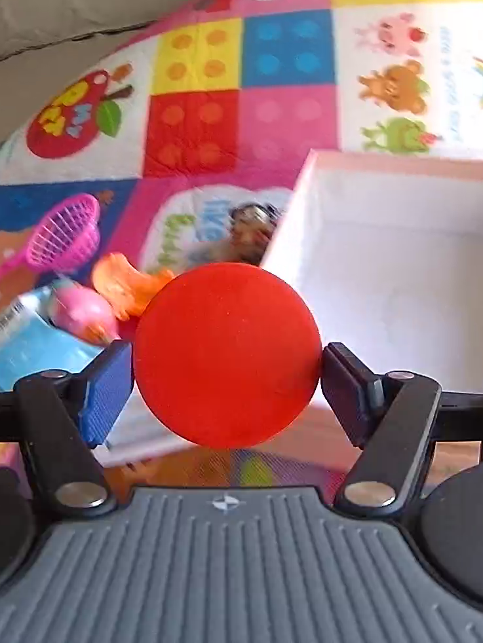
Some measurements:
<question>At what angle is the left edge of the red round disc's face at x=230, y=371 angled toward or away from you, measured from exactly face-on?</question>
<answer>Toward me by 1°.</answer>
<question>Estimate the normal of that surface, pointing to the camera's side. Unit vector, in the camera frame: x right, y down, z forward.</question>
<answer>[0.05, 0.07, -1.00]</answer>
